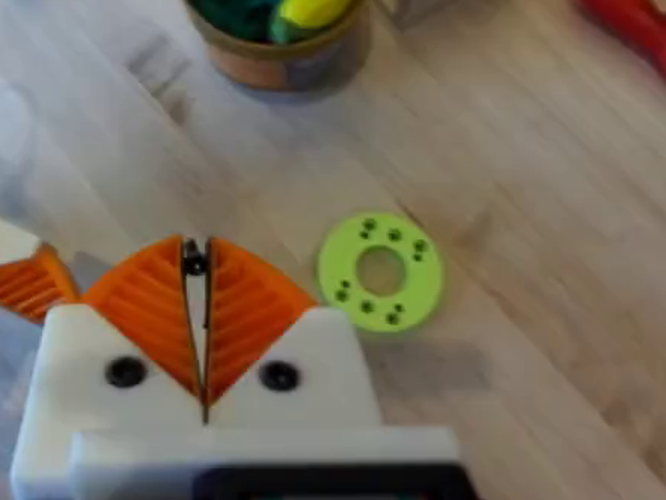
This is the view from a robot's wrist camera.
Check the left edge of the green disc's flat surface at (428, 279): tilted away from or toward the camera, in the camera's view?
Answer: toward the camera
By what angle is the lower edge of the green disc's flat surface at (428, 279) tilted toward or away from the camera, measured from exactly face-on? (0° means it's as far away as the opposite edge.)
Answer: toward the camera by 6 degrees
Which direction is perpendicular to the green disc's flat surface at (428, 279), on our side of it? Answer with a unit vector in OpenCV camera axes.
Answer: x=0.12, y=-0.14, z=-0.98
